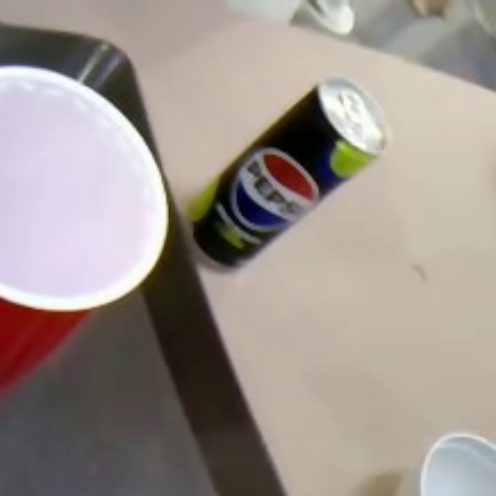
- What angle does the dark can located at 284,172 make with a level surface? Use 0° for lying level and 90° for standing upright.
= 87°
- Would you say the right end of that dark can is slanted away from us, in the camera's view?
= No
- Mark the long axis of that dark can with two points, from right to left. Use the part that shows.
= 373,101 and 199,247
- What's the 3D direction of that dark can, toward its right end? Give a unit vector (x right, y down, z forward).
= (0.64, -0.54, -0.56)
